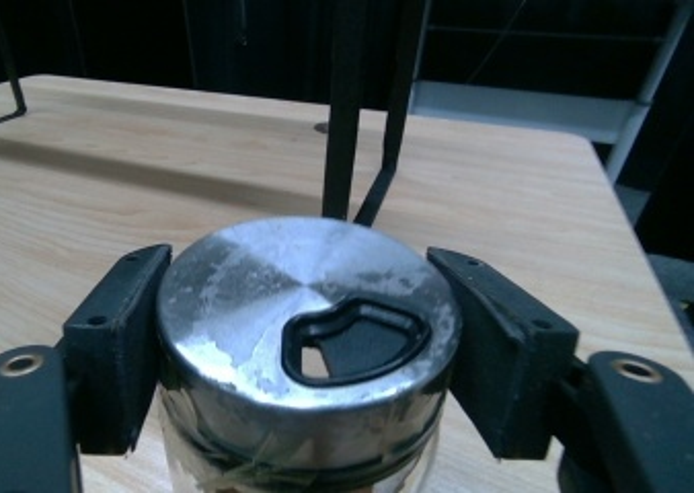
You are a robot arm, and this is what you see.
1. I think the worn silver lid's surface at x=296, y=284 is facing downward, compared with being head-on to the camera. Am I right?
No
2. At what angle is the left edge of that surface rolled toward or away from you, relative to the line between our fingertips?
Away by 1°
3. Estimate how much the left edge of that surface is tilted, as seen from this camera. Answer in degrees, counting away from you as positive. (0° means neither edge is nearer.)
-4
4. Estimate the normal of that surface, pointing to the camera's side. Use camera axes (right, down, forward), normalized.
[0.11, -0.82, -0.56]
